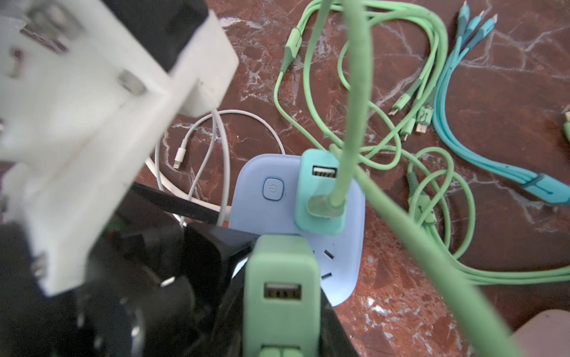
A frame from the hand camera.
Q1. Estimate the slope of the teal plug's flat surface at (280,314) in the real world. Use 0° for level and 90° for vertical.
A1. 7 degrees

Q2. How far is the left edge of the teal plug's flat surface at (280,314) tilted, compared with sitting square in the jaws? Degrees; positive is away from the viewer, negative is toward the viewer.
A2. 5

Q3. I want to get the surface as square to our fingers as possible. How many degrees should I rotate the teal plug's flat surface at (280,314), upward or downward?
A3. Turn it 30 degrees down

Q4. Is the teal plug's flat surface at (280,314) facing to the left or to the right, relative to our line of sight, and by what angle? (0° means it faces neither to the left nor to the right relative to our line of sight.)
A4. 4 degrees left

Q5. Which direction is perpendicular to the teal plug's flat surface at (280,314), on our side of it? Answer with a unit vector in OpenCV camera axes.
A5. x=-0.04, y=-0.05, z=-1.00

